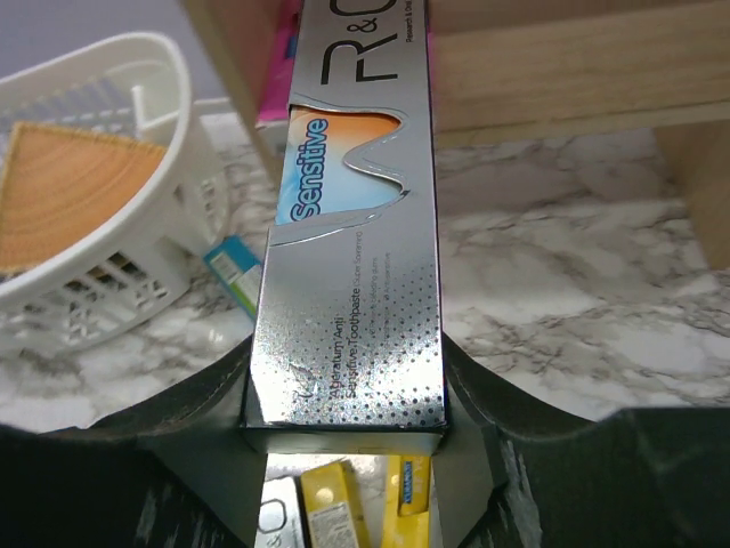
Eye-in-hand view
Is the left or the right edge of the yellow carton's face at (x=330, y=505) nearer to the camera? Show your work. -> Normal (right, down, forward): [-0.20, -0.51, -0.84]
Result: The right edge
